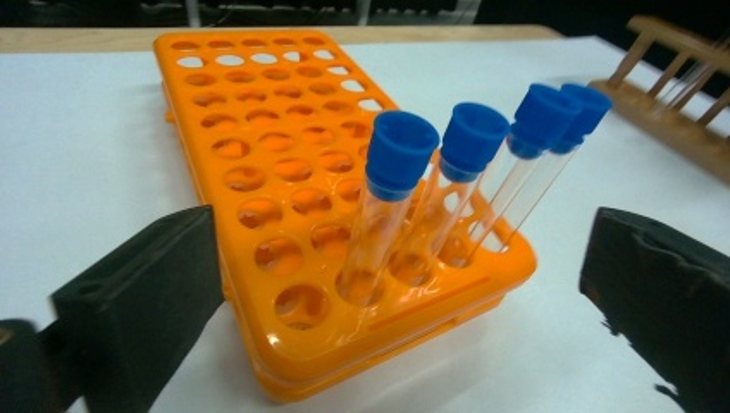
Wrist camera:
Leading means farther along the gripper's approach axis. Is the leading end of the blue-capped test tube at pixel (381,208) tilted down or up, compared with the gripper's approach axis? Down
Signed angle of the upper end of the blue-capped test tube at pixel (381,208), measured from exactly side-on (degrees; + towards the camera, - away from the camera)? 51
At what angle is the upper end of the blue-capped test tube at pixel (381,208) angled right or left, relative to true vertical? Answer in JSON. {"direction": "none", "degrees": 0}
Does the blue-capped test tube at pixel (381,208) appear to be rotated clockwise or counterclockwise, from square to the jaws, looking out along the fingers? Clockwise
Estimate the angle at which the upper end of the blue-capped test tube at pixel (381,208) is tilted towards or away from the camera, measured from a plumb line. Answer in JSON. {"direction": "towards", "degrees": 3}
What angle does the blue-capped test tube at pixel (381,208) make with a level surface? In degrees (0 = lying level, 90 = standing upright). 87°
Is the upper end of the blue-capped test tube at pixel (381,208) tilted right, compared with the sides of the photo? Yes
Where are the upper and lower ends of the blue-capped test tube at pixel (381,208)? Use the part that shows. (410,113) and (352,303)
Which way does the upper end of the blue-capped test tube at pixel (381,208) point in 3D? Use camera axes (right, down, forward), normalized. [0.17, -0.66, -0.74]
